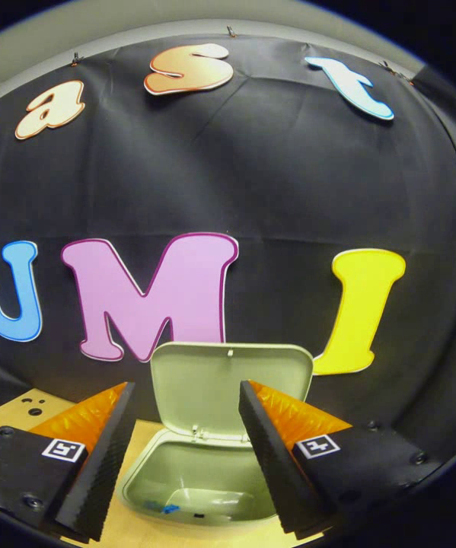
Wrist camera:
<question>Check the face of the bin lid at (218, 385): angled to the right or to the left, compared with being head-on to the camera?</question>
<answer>Left</answer>
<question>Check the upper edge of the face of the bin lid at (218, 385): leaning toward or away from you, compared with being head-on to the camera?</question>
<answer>Toward</answer>
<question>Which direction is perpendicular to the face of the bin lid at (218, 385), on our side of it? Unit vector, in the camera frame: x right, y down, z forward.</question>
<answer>[-0.15, 0.21, -0.97]</answer>
